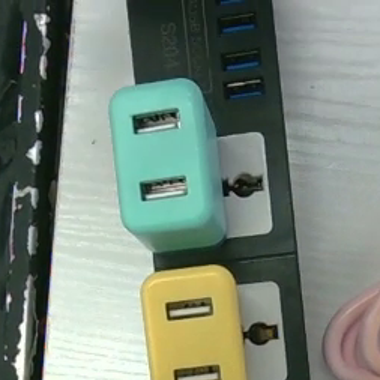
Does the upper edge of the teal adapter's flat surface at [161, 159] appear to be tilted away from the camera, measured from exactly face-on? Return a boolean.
True
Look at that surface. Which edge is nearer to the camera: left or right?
Right
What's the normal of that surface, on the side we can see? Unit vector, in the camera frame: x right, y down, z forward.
[-0.10, -0.21, -0.97]
